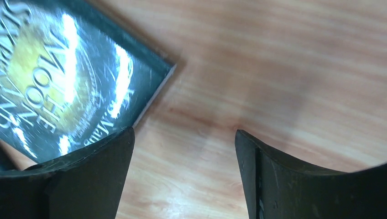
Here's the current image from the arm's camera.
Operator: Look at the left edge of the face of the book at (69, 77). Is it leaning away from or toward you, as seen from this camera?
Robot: Away from me
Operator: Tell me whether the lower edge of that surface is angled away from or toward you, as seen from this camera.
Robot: Away from me
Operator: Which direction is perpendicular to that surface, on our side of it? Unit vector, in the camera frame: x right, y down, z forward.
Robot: (-0.11, 0.31, -0.94)
